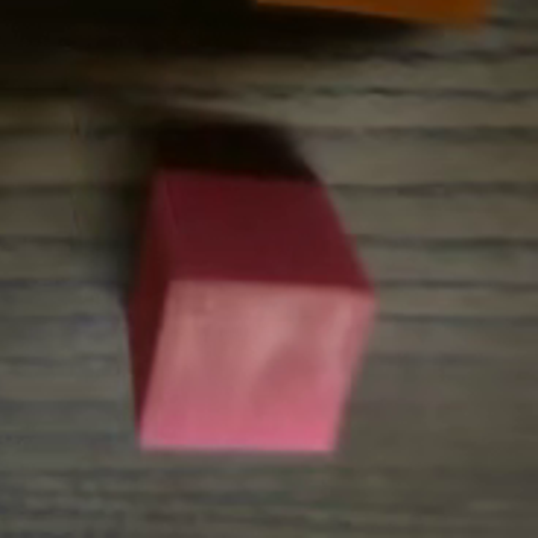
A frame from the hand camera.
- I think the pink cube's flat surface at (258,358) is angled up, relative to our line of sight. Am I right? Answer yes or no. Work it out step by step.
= Normal (right, down, forward): x=0.19, y=0.55, z=-0.82
Result: no
